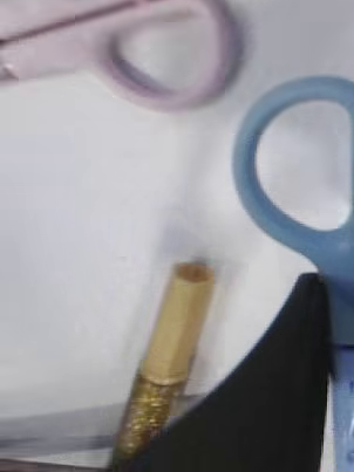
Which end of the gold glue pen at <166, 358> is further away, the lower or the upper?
The lower end.
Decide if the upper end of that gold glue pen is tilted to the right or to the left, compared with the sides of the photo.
To the right.
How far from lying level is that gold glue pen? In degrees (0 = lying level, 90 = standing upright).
3 degrees.
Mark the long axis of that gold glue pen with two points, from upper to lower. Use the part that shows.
<198, 263> and <130, 466>
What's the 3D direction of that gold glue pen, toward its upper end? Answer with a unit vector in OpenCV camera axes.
[0.25, -0.87, -0.43]
